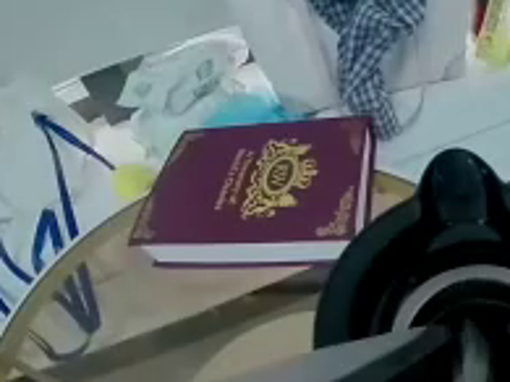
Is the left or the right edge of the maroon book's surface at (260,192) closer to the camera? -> The right edge
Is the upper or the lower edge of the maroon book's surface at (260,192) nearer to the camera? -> The lower edge
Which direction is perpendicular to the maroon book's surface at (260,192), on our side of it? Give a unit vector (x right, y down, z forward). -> (-0.37, -0.62, -0.69)
